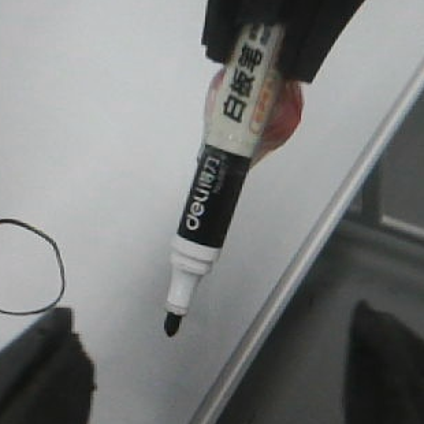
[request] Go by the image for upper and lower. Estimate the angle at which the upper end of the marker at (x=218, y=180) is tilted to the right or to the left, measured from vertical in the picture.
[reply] 18 deg right
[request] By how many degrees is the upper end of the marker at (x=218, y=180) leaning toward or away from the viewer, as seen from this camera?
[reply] 8 deg toward
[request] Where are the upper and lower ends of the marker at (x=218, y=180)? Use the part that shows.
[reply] (x=269, y=22) and (x=167, y=335)
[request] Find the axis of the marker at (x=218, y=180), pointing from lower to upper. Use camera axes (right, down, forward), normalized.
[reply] x=0.31, y=-0.94, z=-0.18
